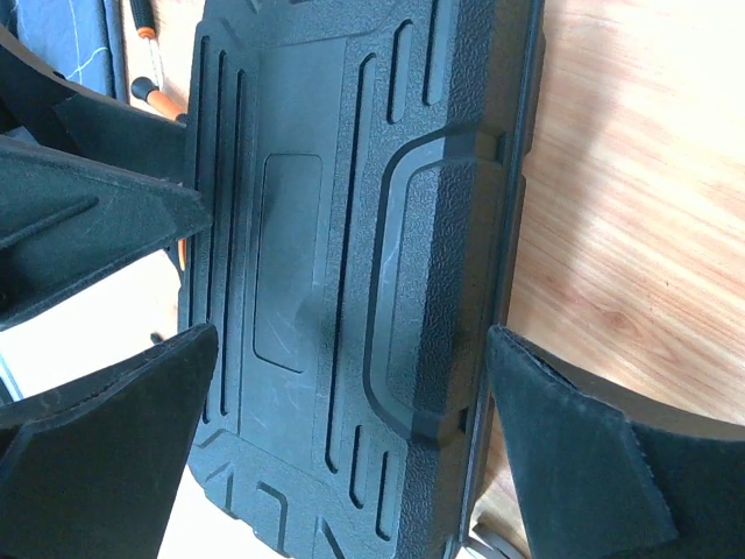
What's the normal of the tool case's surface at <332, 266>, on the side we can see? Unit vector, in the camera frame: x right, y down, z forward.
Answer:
(-0.54, 0.08, -0.84)
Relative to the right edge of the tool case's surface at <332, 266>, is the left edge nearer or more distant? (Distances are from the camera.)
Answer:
more distant
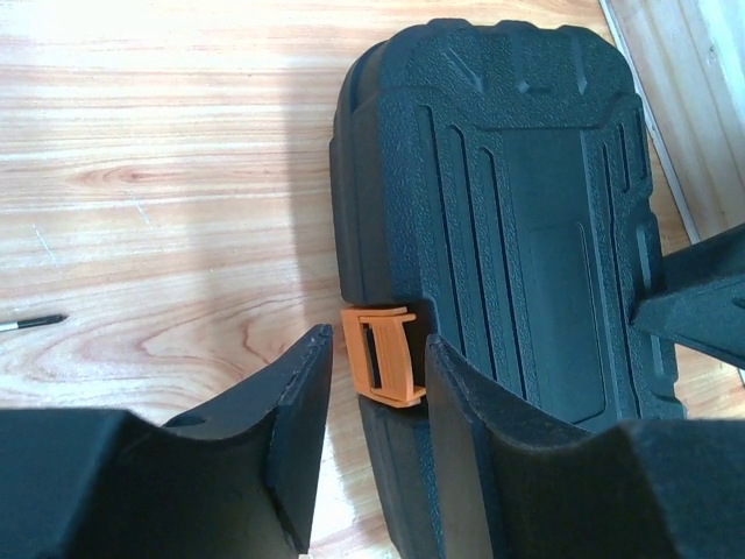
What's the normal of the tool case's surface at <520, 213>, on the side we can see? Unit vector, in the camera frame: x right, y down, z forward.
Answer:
(0.36, -0.03, -0.93)
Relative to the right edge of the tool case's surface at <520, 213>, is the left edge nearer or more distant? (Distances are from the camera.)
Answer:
nearer
